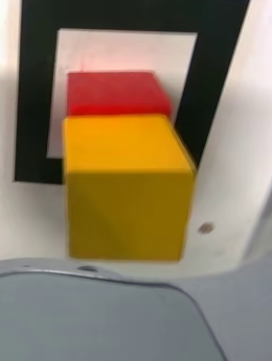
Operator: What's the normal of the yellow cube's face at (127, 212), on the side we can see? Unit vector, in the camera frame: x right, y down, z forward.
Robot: (0.18, 0.52, -0.83)
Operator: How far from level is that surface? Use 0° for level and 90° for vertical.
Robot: 3°.
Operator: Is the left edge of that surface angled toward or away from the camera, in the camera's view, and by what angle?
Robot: 11° toward.
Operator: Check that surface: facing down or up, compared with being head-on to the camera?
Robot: Down.
